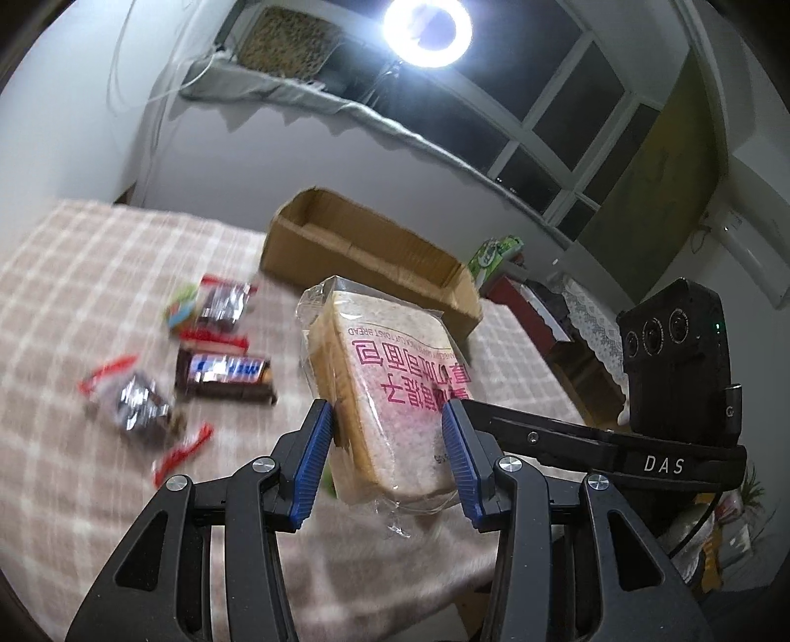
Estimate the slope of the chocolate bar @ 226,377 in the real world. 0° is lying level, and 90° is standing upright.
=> 1°
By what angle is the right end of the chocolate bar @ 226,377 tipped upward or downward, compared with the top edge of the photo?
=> 4° down
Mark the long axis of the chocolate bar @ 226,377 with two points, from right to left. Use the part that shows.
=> 277,380 and 175,372
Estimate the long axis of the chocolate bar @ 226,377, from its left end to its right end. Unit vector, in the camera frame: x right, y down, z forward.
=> x=0.83, y=0.12, z=0.55
